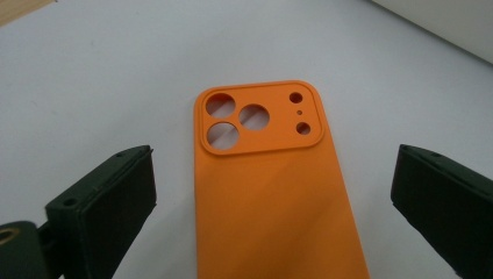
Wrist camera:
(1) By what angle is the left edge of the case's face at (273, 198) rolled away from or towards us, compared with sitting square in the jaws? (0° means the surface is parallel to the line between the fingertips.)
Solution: 1° towards us.
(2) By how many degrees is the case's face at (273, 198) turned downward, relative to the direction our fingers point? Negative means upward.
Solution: -41
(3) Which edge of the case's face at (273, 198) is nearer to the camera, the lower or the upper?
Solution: The lower edge.
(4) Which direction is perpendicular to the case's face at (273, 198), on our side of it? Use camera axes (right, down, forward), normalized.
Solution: [0.02, -0.40, -0.92]
